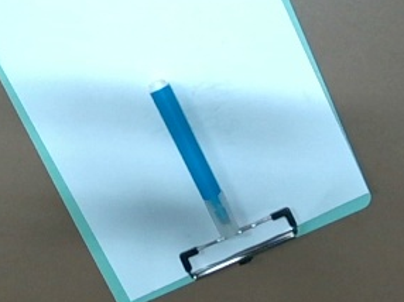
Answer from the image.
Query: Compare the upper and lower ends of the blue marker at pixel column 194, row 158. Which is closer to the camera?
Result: Upper.
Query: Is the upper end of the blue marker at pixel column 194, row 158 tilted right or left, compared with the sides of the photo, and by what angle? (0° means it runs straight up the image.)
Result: 26 degrees left.
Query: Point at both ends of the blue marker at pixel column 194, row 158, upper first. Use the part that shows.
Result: column 156, row 82 and column 231, row 236
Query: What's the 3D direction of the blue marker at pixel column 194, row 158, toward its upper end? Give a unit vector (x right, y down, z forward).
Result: (-0.42, -0.87, -0.25)
